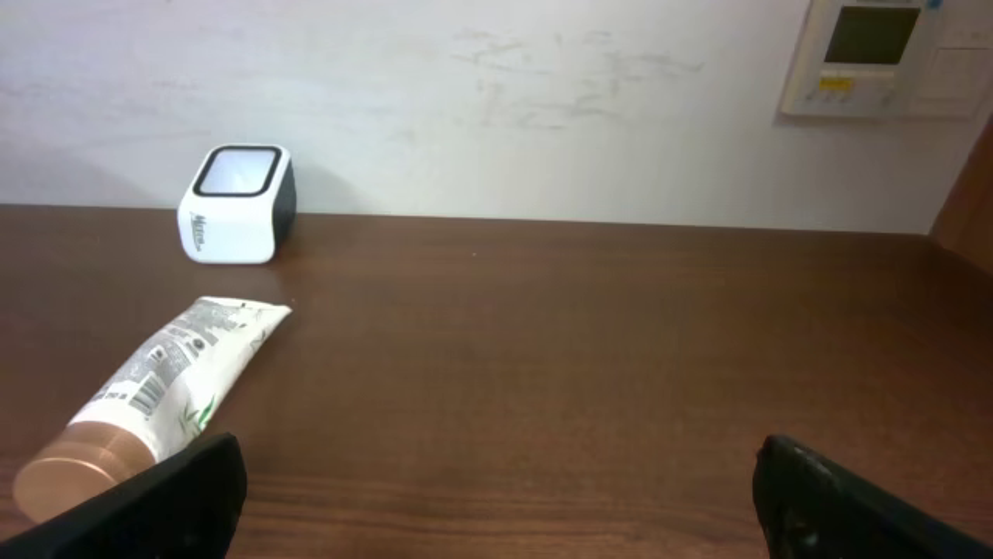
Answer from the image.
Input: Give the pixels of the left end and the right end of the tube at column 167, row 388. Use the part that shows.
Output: column 31, row 518 and column 268, row 289
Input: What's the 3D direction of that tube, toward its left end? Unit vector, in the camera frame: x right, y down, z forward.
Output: [0.07, 0.33, -0.94]
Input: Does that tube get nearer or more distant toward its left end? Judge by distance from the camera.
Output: nearer
